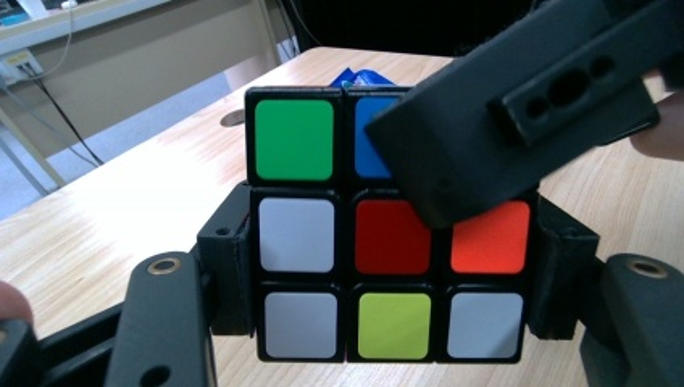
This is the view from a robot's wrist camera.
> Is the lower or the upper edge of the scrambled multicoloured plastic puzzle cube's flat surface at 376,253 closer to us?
the upper edge
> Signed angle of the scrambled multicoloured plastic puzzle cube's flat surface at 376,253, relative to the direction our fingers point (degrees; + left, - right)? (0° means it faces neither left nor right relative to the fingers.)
3
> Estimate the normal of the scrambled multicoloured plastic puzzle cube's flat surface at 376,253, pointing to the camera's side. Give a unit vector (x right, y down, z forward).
[-0.06, 0.18, -0.98]
